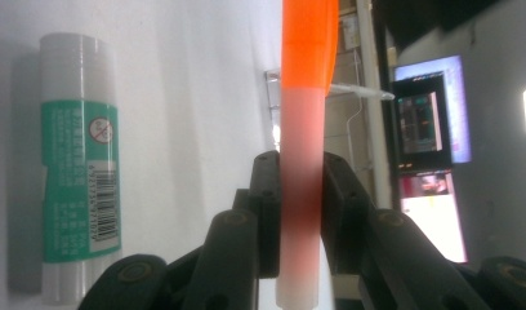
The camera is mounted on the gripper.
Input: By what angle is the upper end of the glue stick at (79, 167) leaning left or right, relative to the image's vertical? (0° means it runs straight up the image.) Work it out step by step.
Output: Ends: upper (77, 33); lower (82, 302)
Result: Left by 1°
